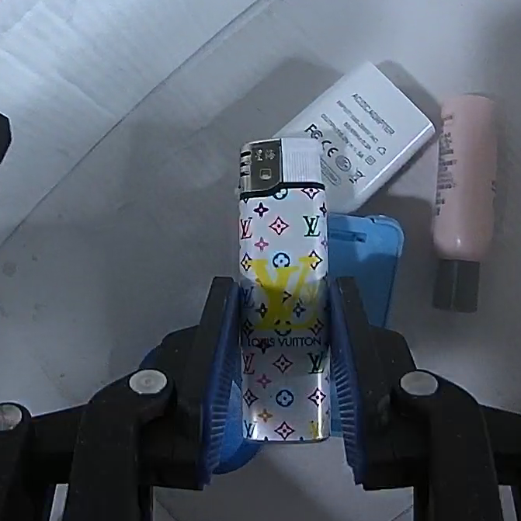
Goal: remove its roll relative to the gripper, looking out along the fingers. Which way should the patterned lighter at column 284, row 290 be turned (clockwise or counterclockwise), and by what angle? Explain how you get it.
Ends: upper column 280, row 137; lower column 288, row 442
Axis, lower to upper (right, down, forward): [-0.02, -1.00, 0.06]
Fingers: [0.04, -0.44, 0.90]
Result: Turn it 2 degrees CW
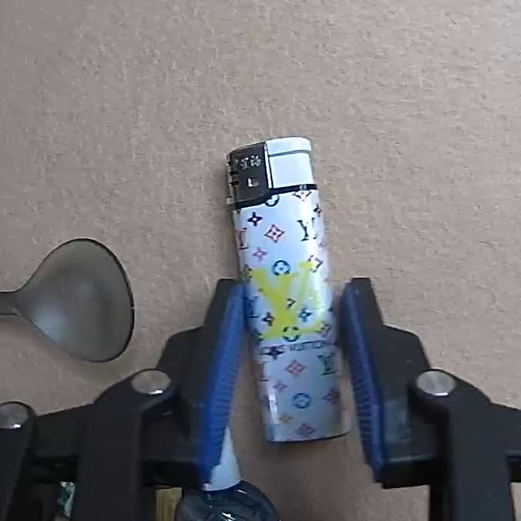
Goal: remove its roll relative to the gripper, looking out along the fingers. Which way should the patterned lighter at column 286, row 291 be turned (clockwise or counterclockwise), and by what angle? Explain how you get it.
Ends: upper column 269, row 139; lower column 304, row 442
Axis, lower to upper (right, down, forward): [-0.11, -0.99, -0.01]
Fingers: [0.06, -0.43, 0.90]
Result: Turn it 7 degrees CW
